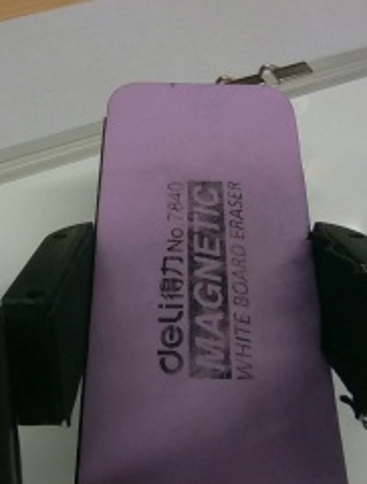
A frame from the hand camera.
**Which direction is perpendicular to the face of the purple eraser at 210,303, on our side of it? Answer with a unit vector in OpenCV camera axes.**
x=0.08, y=-0.41, z=-0.91

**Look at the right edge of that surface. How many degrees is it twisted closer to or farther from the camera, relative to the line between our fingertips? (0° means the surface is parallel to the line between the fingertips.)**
2 degrees farther

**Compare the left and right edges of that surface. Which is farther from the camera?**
Right

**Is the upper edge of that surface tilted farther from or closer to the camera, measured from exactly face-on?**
Farther

